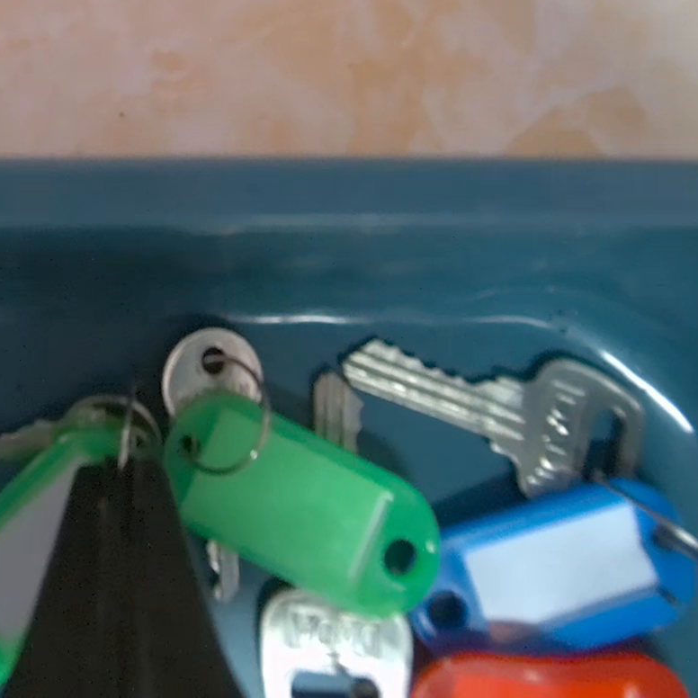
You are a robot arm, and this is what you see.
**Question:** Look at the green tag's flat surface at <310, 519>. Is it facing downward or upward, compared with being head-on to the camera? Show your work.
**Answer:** Normal (right, down, forward): [0.36, 0.15, -0.92]
Result: down

